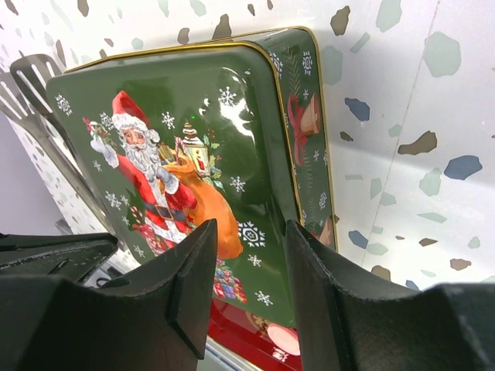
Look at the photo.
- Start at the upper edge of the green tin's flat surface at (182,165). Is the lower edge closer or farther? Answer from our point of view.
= Farther.
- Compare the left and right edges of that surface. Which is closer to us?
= Right.
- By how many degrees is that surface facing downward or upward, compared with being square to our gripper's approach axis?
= Up by 13°.
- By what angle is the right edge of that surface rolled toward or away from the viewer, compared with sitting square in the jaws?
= Toward by 31°.
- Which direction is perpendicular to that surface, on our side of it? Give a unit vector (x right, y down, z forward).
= (-0.52, 0.51, -0.68)
